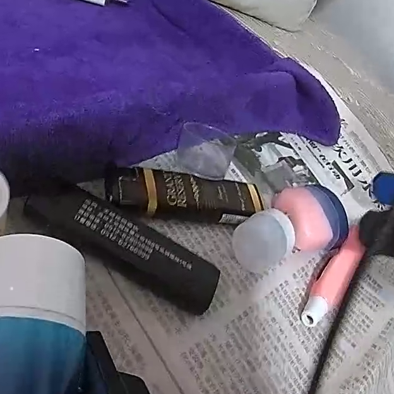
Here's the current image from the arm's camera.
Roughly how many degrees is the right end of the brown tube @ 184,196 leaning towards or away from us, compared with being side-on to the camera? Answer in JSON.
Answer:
{"direction": "away", "degrees": 26}
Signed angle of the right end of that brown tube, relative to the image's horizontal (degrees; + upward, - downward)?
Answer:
-9
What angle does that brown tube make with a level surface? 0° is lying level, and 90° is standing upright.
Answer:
0 degrees
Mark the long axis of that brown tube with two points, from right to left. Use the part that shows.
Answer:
263,210 and 104,184
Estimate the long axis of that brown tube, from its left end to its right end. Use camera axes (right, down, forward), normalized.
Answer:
(0.89, 0.13, 0.44)
